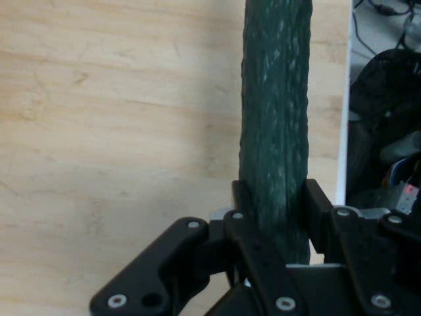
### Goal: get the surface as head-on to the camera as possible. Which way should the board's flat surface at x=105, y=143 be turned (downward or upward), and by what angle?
Turn it down by 14 degrees.

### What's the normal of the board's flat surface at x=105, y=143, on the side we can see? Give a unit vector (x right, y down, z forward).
[0.03, -0.20, -0.98]

